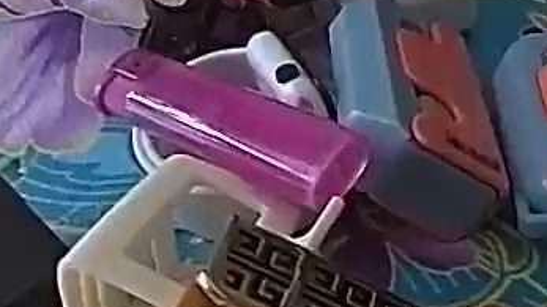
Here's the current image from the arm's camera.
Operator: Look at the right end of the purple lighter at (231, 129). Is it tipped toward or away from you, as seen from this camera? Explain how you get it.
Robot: Ends: right (355, 189); left (105, 70)
Axis, left to right (right, down, forward): [0.68, 0.34, -0.65]
Result: Toward me
